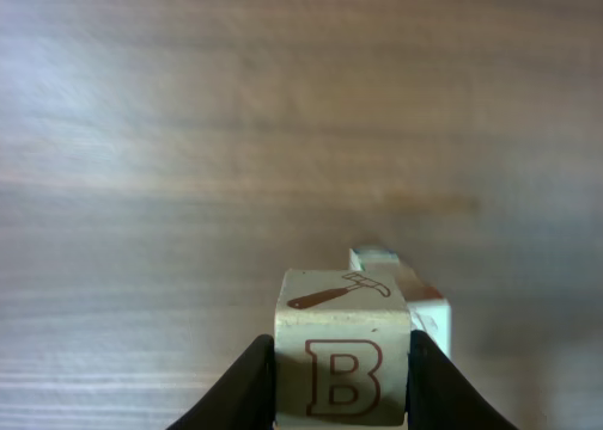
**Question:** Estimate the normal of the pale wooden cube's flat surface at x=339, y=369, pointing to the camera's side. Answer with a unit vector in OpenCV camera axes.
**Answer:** (-0.06, 0.13, -0.99)

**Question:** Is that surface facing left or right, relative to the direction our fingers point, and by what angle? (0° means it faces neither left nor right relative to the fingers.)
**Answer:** 3 degrees right

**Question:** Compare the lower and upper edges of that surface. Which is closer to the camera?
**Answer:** upper

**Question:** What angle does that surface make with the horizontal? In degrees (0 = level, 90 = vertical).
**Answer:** 6 degrees

